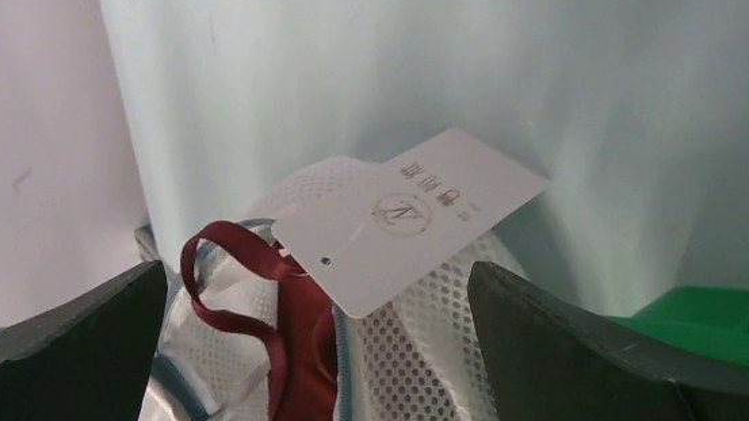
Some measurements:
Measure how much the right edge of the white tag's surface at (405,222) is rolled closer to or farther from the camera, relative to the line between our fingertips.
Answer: 2 degrees farther from the camera.
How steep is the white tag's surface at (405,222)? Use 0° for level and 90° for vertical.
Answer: 84 degrees.
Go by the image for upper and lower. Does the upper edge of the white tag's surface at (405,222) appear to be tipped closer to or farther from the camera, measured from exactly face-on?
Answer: Farther from the camera.
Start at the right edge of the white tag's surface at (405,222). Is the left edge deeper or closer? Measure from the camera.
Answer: Closer.
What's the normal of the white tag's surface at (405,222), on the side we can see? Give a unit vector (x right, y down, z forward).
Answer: x=0.10, y=-0.71, z=-0.69
